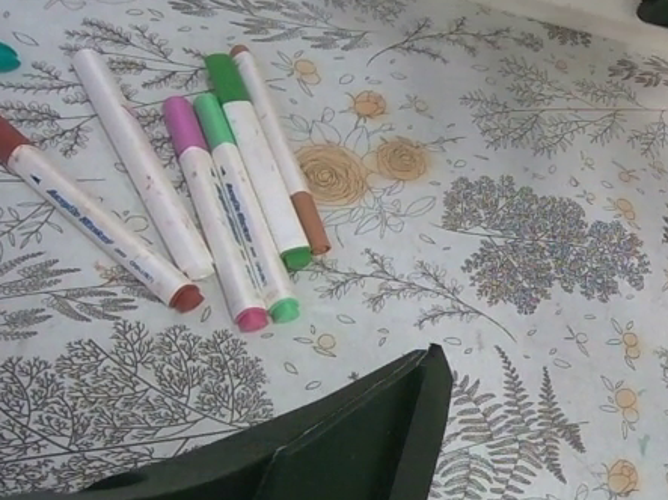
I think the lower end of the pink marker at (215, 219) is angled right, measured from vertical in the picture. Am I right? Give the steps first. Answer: Ends: lower (256, 330); upper (171, 98)
Result: Yes
